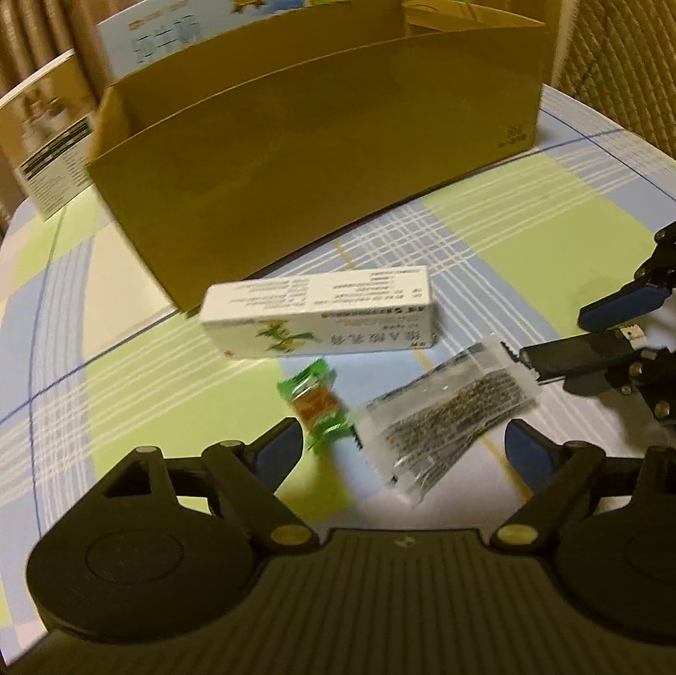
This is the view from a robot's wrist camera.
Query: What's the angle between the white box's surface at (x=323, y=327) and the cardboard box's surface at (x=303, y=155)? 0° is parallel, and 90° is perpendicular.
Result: 32°
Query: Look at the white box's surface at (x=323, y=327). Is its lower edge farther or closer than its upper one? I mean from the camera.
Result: farther
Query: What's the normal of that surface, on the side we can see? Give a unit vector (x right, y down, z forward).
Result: [-0.06, 0.79, -0.61]
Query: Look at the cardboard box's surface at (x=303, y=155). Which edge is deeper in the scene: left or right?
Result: right
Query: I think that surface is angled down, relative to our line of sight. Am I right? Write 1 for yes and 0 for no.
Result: 1
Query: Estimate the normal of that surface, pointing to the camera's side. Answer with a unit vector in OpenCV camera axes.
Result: [0.48, 0.70, -0.53]
